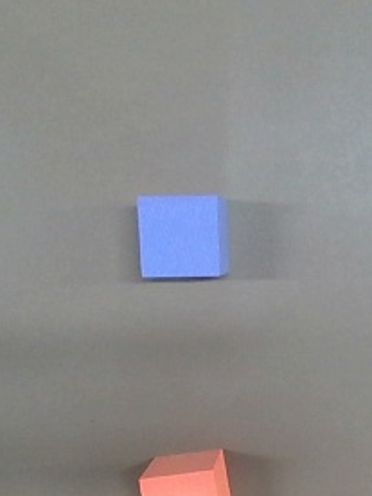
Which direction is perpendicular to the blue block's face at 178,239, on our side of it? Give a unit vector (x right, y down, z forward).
x=-0.19, y=0.02, z=-0.98
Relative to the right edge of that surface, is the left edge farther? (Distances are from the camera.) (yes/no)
Yes
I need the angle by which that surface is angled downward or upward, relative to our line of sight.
Downward by 1 degree
